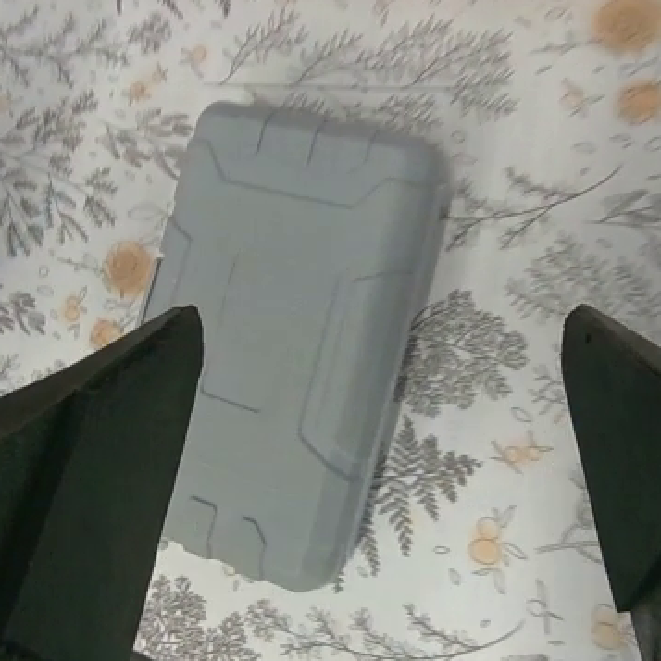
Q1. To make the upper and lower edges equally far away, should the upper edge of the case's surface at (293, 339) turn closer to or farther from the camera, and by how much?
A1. turn it 1° closer to the camera

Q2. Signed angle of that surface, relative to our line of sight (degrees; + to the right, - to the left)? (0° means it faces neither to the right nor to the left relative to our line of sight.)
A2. -23

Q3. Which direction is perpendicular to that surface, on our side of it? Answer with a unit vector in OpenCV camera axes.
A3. x=-0.34, y=-0.02, z=-0.94

